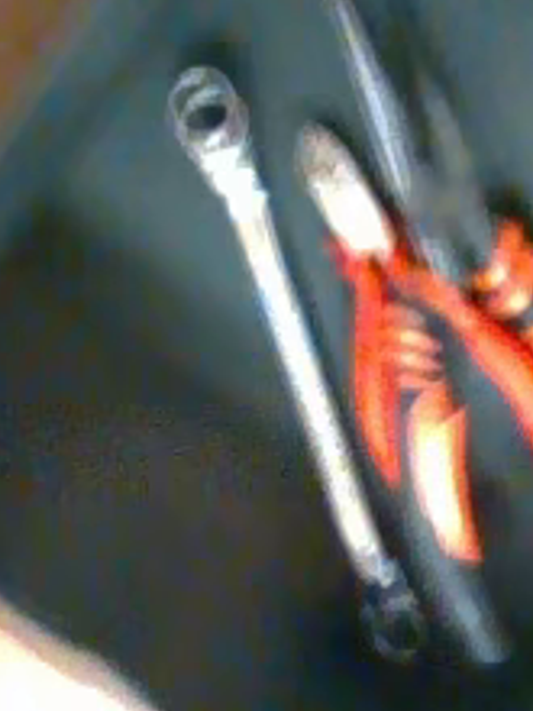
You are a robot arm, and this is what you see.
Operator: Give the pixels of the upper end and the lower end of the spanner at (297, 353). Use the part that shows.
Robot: (197, 66) and (405, 659)
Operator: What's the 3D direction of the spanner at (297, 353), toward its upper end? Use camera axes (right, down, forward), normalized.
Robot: (-0.33, -0.90, -0.29)
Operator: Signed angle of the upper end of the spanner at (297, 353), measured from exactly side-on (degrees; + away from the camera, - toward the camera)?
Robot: -19
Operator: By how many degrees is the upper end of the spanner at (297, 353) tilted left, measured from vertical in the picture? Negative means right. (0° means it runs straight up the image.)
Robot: 19
